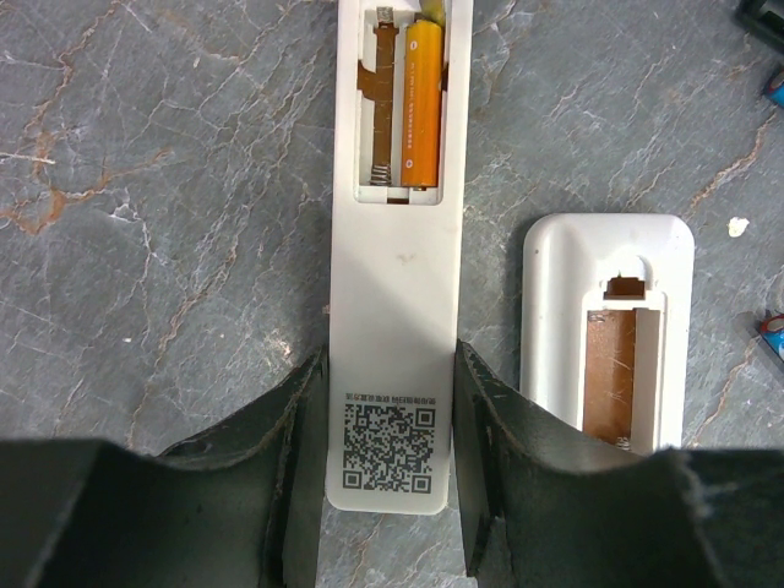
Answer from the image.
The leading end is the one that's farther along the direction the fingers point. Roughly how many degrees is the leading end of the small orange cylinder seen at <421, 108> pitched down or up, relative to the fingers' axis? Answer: 46° up
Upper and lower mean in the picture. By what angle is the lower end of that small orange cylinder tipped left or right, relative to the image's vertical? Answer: 4° left
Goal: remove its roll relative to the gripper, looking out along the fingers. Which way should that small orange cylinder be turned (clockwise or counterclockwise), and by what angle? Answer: Turn it 6° counterclockwise
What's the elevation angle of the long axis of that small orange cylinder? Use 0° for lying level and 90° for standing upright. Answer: 0°
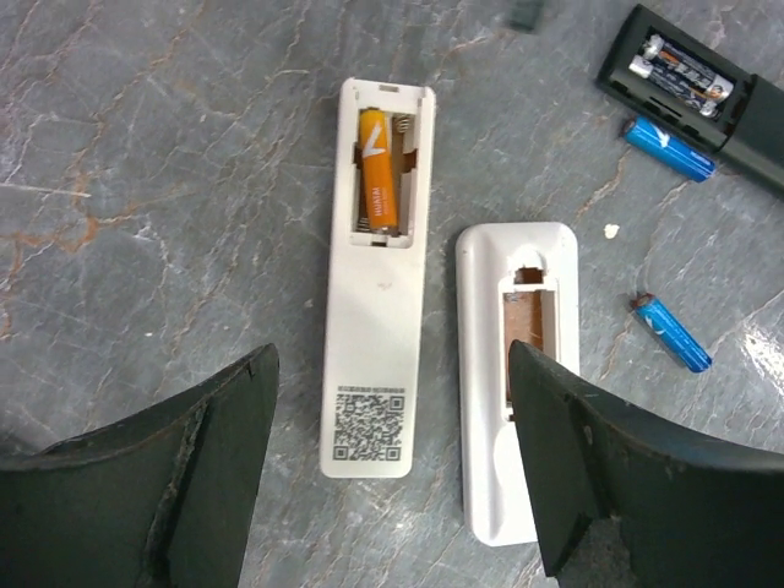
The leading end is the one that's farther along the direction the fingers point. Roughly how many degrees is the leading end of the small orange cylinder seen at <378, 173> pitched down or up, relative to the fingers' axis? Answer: 42° up
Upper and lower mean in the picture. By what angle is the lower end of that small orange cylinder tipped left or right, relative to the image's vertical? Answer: 6° right
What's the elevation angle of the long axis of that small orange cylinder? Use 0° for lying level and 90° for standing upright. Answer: 2°
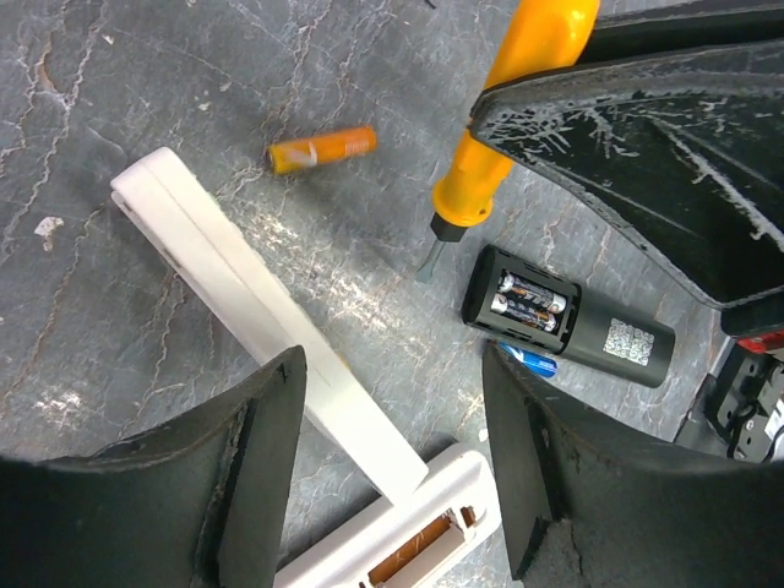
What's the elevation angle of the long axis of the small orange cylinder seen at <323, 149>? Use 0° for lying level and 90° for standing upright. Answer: 3°
